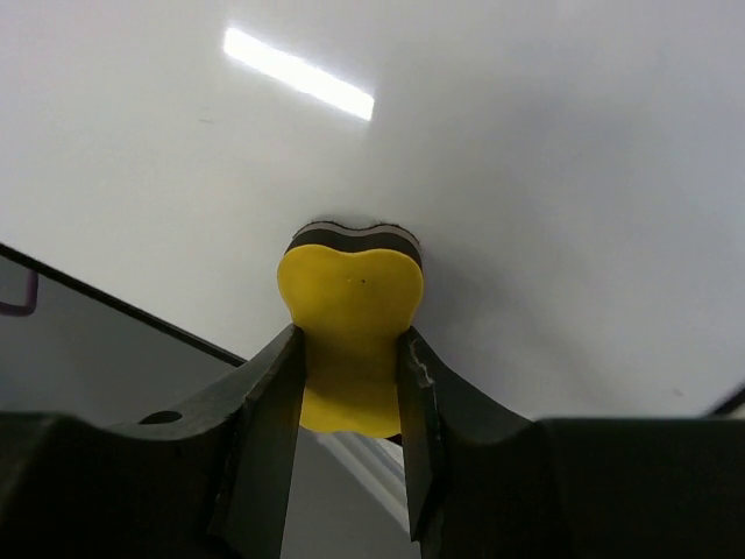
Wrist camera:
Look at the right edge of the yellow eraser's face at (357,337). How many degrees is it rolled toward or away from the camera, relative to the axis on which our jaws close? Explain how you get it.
Normal (right, down, forward): (-0.01, 0.48, -0.88)
Line between the fingertips: (1.00, 0.01, 0.00)
Result: 0°.
